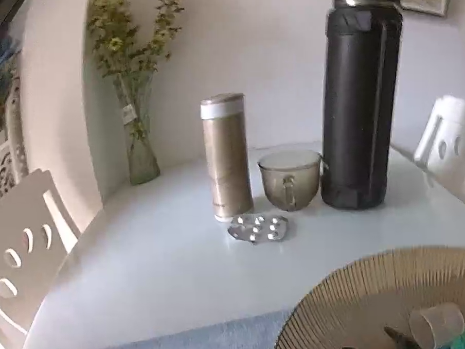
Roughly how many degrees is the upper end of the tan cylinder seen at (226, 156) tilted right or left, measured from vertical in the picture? 7 deg left
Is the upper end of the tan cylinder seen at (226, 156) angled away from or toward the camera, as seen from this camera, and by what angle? 15 deg toward the camera
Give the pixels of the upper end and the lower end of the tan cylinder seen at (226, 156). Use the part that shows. (221, 94) and (237, 218)
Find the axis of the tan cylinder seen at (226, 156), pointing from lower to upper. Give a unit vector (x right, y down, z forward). x=-0.18, y=-0.94, z=-0.30
